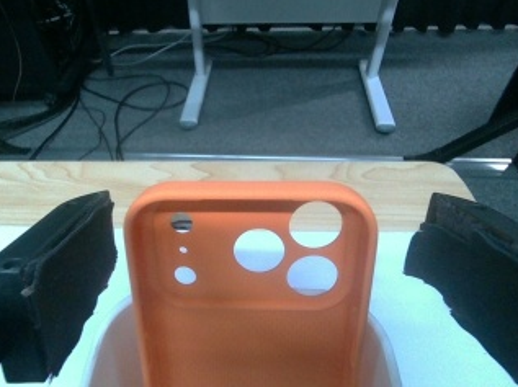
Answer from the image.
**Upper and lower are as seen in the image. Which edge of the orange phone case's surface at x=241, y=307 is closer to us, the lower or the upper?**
upper

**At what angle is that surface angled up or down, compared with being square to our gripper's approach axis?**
0 degrees

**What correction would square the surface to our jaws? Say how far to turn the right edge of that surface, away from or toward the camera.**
turn it away from the camera by 3 degrees

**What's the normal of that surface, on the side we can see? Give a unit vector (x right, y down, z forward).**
(0.03, 0.32, -0.95)

